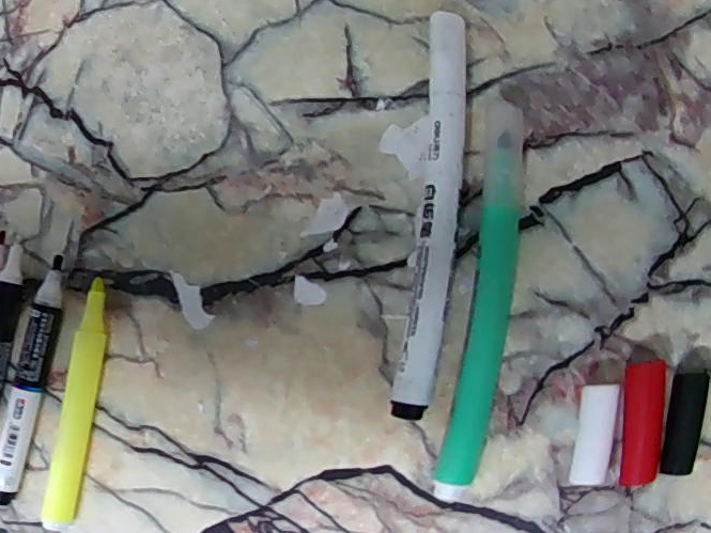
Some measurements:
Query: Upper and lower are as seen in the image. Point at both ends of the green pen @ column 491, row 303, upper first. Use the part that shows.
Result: column 506, row 102 and column 446, row 500
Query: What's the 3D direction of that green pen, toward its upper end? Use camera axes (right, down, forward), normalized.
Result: x=0.15, y=-0.98, z=0.11
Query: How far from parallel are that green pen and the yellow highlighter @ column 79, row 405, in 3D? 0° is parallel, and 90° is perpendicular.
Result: 4°.
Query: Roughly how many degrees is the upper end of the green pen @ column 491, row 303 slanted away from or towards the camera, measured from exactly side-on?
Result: 5° away from the camera.
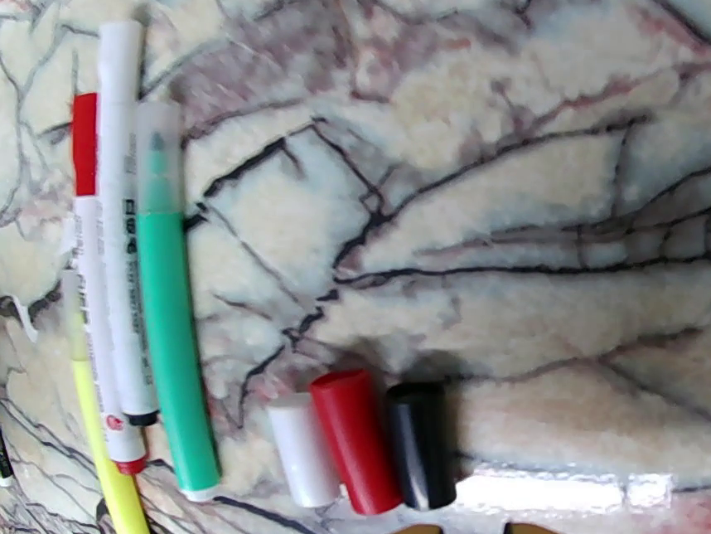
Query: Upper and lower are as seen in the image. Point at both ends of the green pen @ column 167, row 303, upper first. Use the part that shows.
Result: column 160, row 101 and column 203, row 501
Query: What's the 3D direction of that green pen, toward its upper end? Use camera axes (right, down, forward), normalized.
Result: x=-0.07, y=-1.00, z=-0.07
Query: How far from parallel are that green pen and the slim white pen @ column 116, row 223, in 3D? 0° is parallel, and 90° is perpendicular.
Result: 0°.
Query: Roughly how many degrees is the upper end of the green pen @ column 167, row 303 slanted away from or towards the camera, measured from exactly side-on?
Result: 7° towards the camera.
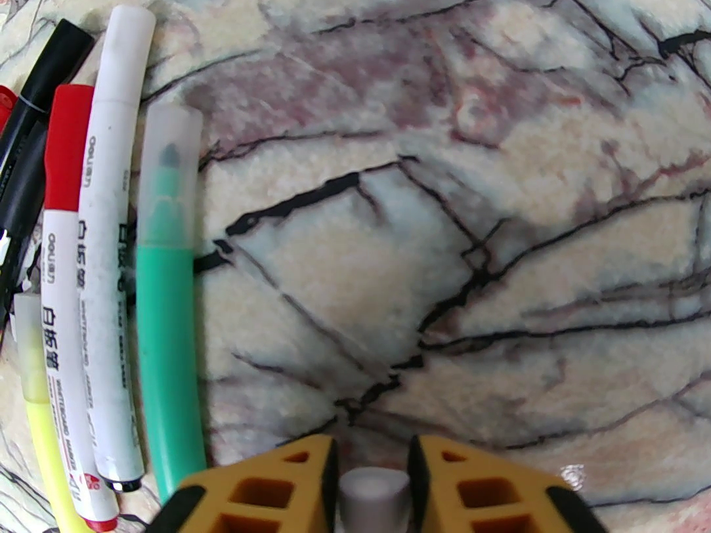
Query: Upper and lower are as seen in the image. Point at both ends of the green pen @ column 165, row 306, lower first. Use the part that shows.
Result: column 184, row 502 and column 180, row 105
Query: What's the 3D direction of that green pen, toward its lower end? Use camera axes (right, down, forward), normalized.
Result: x=0.00, y=1.00, z=-0.03
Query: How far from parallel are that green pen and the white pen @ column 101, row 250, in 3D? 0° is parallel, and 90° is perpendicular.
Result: 2°.
